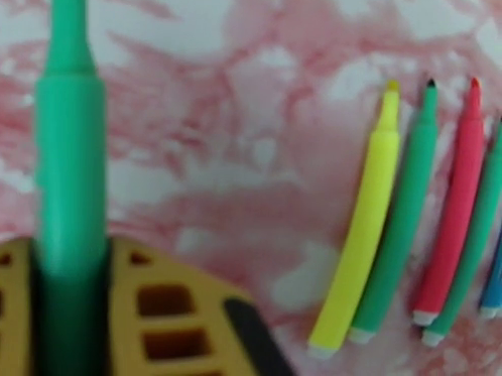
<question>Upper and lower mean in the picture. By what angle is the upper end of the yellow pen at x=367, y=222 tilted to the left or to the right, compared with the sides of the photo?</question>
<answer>to the right by 15 degrees</answer>
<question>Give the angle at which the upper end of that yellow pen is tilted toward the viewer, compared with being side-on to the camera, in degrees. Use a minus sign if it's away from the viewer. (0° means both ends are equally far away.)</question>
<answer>-6</answer>
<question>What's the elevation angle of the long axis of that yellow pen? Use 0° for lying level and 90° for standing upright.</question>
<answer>0 degrees</answer>
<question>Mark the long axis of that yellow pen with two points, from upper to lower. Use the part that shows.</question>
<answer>x=391, y=80 and x=318, y=356</answer>
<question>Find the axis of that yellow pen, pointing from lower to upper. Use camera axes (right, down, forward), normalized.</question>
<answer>x=0.26, y=-0.96, z=0.11</answer>
